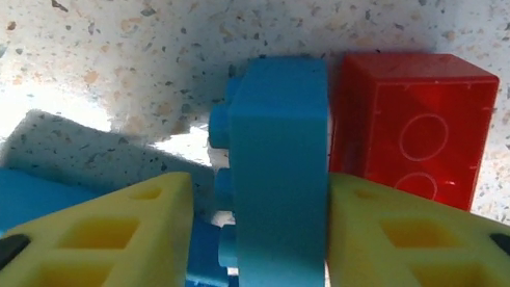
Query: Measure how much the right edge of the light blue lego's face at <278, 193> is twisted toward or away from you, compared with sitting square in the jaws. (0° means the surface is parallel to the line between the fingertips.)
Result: 3 degrees toward
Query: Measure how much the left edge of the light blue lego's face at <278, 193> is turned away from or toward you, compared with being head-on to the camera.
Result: 0 degrees
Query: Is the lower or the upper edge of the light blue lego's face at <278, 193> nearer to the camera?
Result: upper
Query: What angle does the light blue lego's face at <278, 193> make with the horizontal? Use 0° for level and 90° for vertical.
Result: 12 degrees
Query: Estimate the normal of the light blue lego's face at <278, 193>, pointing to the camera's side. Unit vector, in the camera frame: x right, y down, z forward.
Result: (-0.04, 0.52, -0.85)
